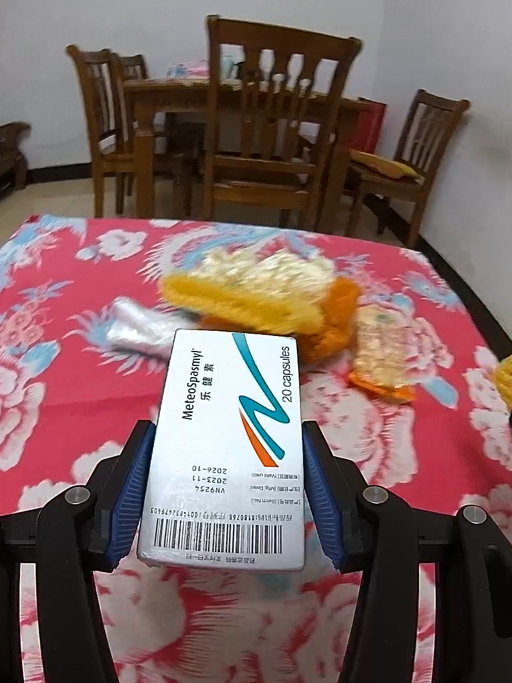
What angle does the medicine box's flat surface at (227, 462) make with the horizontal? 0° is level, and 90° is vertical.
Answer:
8°
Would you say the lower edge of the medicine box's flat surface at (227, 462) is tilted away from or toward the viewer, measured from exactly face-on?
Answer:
toward
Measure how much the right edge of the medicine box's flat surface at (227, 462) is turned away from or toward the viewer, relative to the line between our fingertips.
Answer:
away by 3°
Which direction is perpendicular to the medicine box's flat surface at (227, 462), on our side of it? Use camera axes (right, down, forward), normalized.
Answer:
x=0.12, y=-0.62, z=-0.77
